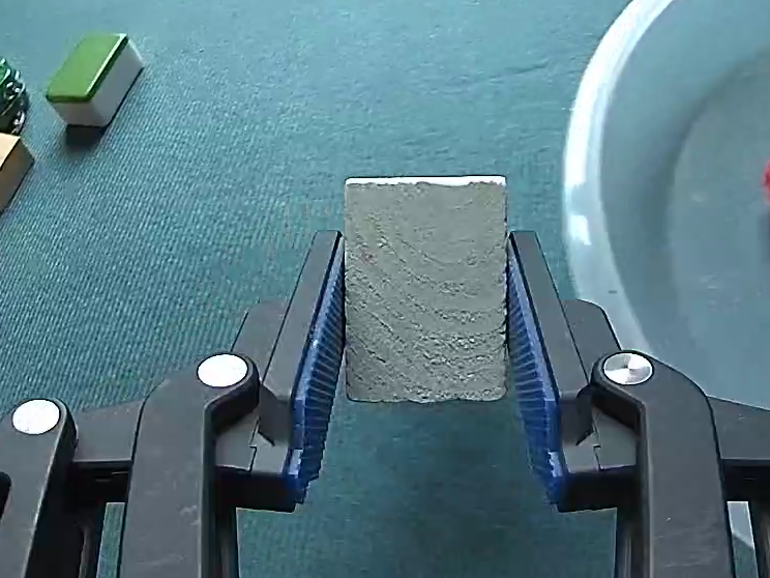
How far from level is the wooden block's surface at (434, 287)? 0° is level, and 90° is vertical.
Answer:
36°
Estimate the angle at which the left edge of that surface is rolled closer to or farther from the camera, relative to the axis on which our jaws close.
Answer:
3° farther from the camera
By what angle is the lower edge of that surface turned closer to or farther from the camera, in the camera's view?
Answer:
9° farther from the camera
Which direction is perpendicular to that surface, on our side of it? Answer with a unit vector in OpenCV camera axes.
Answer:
x=-0.12, y=0.16, z=-0.98
